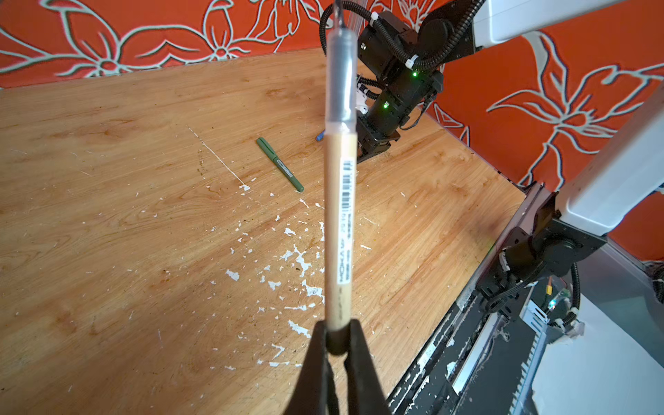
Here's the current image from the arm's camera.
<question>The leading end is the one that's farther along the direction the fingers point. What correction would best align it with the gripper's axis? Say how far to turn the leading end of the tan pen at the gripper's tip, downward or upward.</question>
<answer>Turn it down by 73 degrees</answer>
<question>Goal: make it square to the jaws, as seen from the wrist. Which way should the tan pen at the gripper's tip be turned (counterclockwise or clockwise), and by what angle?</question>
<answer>Turn it CCW by 2 degrees</answer>
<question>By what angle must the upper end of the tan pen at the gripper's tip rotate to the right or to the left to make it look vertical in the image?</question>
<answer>Turn it left by 2 degrees</answer>
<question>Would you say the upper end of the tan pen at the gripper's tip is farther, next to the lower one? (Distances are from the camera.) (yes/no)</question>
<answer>No</answer>
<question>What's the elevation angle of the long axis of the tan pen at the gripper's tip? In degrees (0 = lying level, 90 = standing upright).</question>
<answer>45 degrees</answer>
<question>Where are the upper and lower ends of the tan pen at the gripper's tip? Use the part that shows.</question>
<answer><347, 23> and <336, 354></answer>
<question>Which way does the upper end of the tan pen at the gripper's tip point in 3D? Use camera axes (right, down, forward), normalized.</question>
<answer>(0.03, -0.98, -0.19)</answer>
